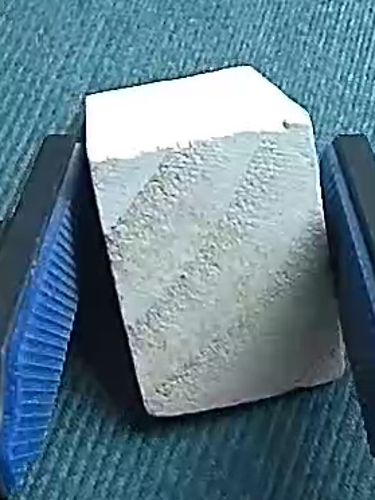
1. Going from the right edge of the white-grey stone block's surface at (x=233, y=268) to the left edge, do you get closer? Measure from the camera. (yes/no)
Yes
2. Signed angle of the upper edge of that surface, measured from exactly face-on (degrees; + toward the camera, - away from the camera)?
17
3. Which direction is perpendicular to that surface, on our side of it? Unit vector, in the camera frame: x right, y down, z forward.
x=0.10, y=0.26, z=-0.96
